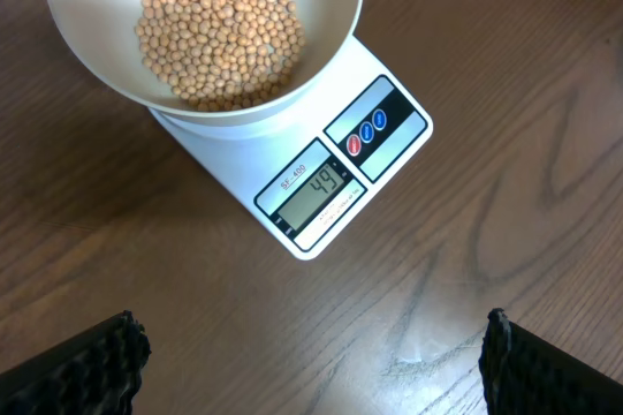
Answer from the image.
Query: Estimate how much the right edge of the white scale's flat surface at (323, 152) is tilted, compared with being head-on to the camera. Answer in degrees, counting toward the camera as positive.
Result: -12
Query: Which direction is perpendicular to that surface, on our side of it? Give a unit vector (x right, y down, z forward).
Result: [0.17, -0.04, -0.98]
